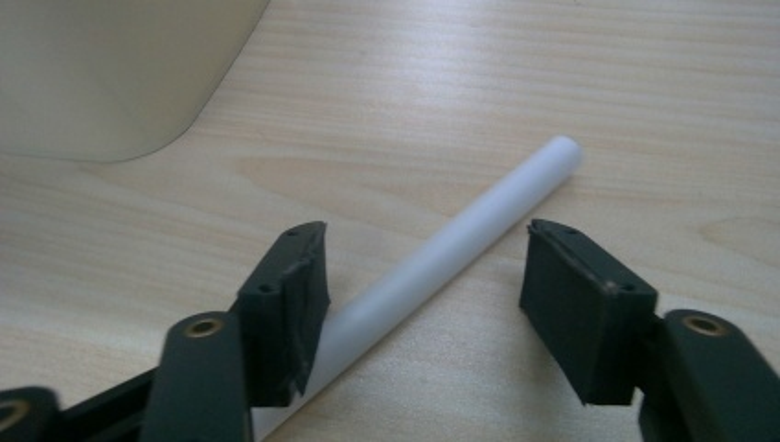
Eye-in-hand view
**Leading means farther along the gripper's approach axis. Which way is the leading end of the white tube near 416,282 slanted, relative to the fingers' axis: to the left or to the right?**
To the right

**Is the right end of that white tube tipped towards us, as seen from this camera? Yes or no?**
No

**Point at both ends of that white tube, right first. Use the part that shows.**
572,139 and 251,430

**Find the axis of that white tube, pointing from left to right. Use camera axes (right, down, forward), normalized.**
(0.74, -0.61, 0.29)

